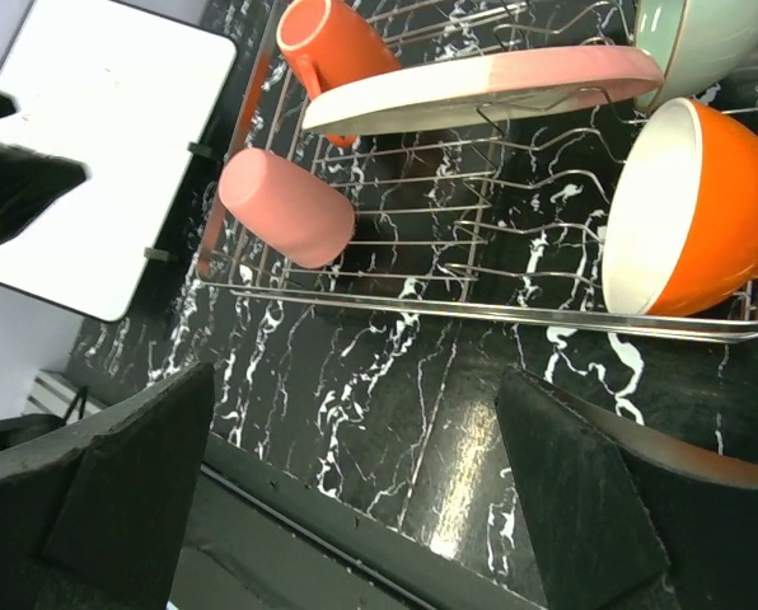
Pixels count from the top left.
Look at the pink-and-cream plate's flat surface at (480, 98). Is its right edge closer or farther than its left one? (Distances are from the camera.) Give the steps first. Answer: Normal (right, down, forward): [0.09, 0.96, 0.27]
Result: farther
